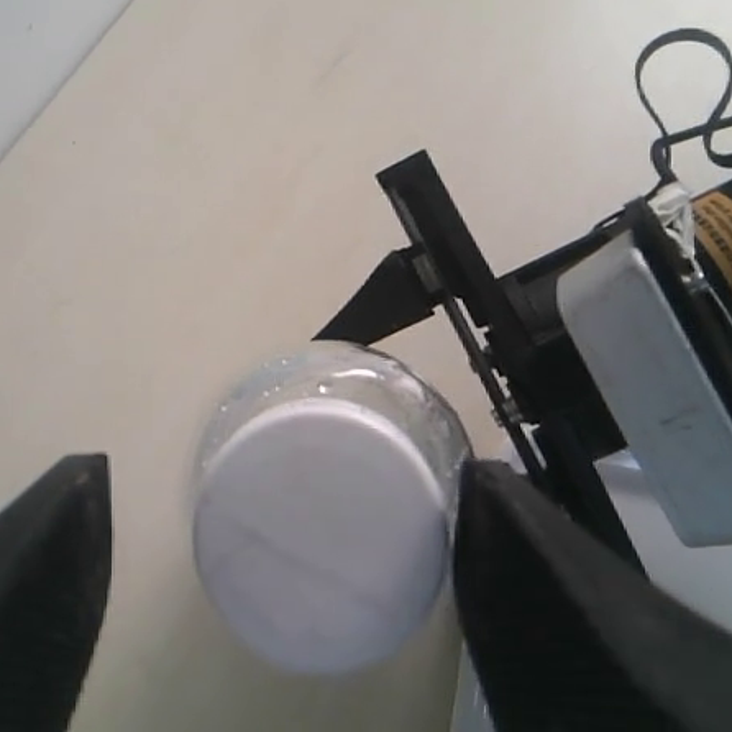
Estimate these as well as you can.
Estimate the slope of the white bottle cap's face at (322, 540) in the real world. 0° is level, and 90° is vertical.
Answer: 26°
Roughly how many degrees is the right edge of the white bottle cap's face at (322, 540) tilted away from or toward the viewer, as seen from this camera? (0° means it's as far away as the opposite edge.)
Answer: toward the viewer by 5°
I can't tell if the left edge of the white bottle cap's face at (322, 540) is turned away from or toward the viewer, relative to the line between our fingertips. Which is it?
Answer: away from the viewer
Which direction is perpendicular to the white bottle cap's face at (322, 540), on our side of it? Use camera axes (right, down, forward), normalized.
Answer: x=-0.04, y=0.03, z=-1.00
